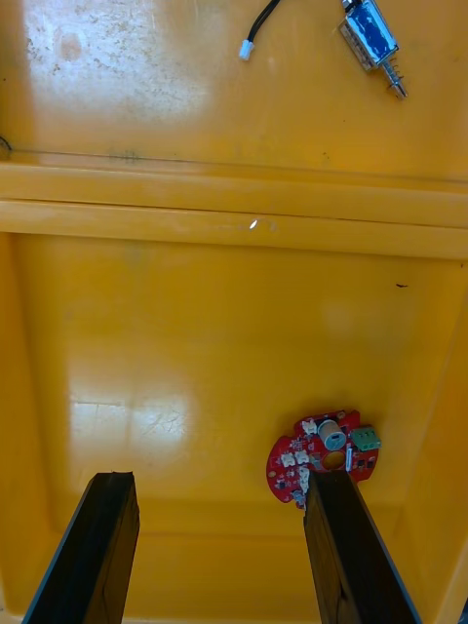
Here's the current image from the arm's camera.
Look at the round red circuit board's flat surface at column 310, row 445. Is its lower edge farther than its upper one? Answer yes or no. yes
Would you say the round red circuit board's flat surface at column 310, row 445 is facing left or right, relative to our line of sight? right
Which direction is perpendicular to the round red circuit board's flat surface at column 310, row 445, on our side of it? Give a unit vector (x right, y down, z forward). x=0.19, y=0.35, z=-0.92
